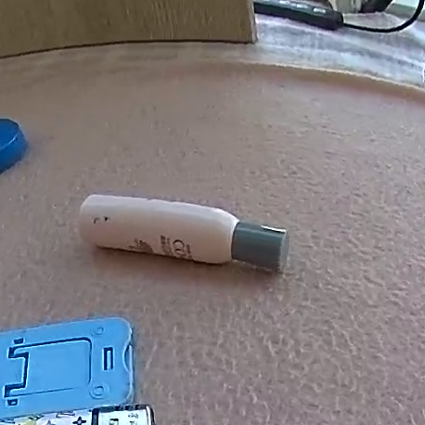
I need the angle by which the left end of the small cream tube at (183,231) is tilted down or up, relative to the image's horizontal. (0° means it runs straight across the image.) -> Up by 9°
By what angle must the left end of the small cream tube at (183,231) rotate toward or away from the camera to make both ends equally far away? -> Turn it toward the camera by 15°
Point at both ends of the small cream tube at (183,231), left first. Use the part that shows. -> (77,218) and (287,253)
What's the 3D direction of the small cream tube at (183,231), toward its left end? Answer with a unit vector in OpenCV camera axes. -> [-0.96, -0.15, 0.22]
